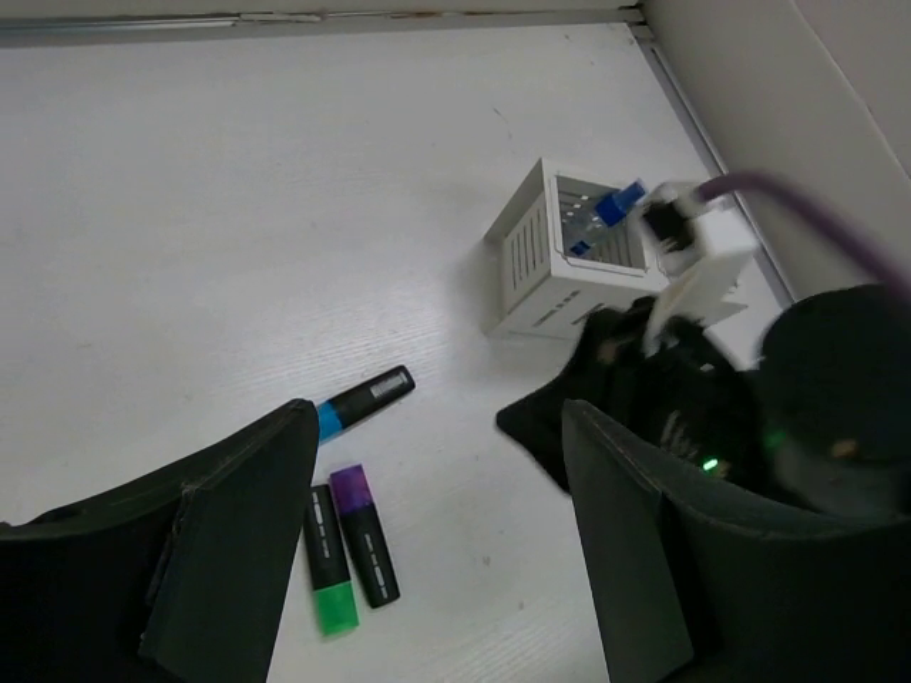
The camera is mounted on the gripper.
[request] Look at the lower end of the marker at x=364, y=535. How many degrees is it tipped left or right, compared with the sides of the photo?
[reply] 18° right
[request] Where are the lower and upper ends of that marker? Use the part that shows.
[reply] x=386, y=603 and x=342, y=470
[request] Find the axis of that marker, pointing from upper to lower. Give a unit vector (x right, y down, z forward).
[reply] [0.34, 0.92, -0.18]
